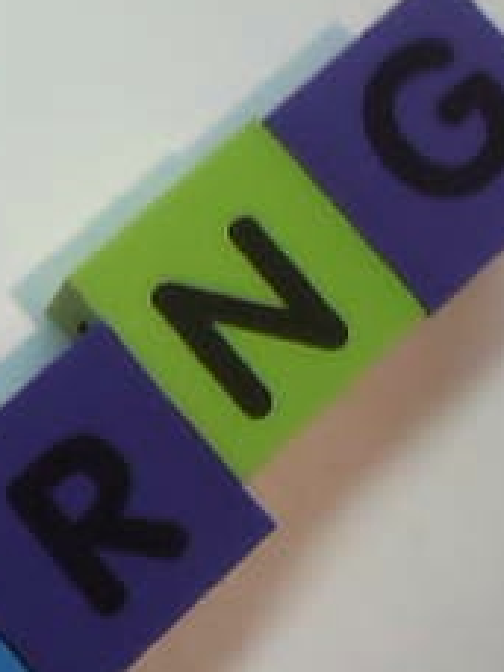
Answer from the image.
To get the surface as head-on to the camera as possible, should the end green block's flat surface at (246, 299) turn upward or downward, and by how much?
Turn it down by 7 deg
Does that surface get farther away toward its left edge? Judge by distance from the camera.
No
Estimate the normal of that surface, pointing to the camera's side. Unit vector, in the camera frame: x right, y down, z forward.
x=0.24, y=-0.10, z=-0.97
